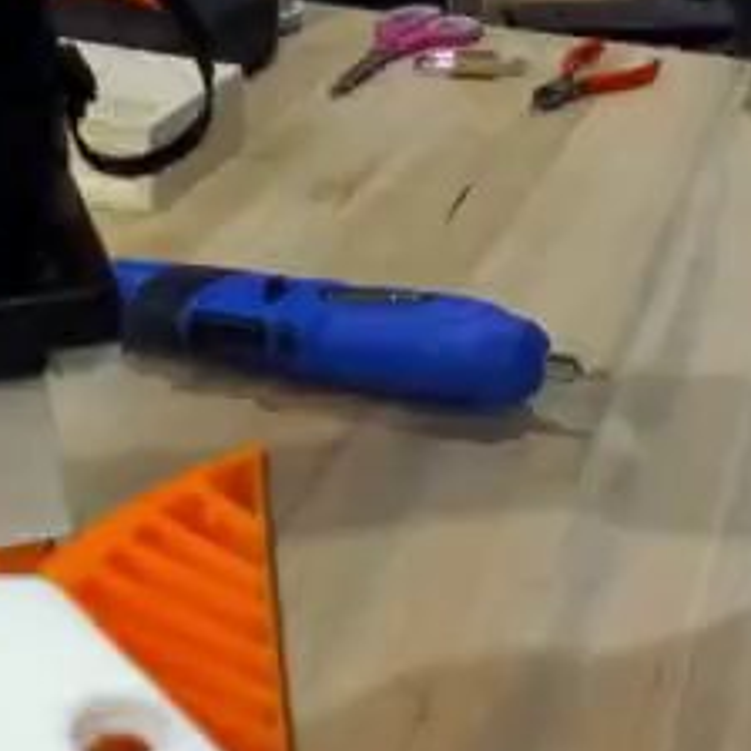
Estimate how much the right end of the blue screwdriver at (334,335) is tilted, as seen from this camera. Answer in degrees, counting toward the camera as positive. 17
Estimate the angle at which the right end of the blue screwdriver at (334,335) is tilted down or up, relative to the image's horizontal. 9 degrees down
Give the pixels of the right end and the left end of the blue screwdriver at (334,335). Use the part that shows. (562,372) and (110,299)
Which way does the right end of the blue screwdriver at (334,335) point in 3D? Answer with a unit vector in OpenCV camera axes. [0.95, 0.16, -0.25]
